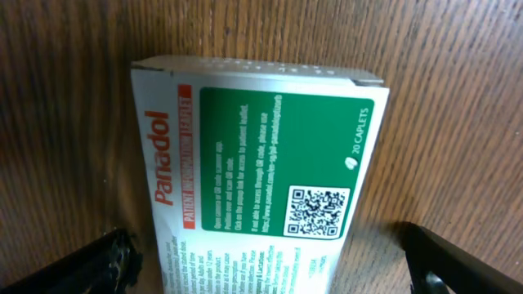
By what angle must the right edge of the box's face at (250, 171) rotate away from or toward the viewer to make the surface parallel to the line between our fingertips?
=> Turn it away from the viewer by 3°.
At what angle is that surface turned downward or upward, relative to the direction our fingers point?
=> Upward by 2°.
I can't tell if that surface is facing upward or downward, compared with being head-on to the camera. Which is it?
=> Downward.
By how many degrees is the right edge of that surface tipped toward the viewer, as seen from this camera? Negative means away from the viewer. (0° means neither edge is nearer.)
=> 6
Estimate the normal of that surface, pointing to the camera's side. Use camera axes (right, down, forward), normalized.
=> [-0.05, 0.39, -0.92]
